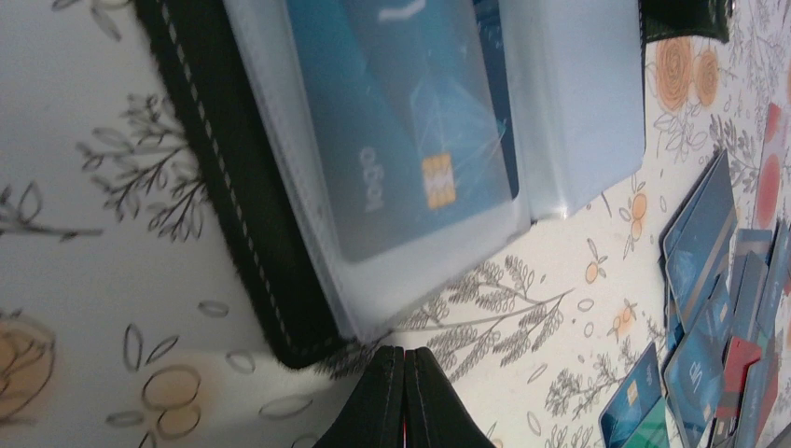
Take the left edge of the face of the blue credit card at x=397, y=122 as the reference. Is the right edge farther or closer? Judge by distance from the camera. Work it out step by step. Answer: Normal (right, down, forward): [0.58, 0.14, -0.80]
Result: farther
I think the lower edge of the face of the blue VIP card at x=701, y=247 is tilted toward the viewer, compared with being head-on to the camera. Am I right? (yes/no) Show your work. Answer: Normal (right, down, forward): [0.58, 0.11, -0.80]
Result: no
